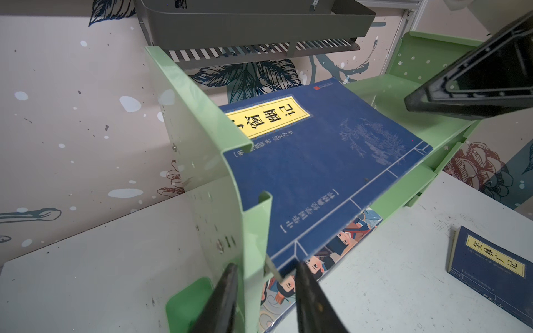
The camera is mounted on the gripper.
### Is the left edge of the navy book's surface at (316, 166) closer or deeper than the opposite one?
closer

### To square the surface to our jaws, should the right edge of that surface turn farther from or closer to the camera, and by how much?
turn it 6 degrees closer to the camera

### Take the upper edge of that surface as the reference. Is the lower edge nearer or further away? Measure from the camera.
nearer

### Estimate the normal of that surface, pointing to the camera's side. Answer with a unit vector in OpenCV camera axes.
(0.11, -0.65, -0.75)

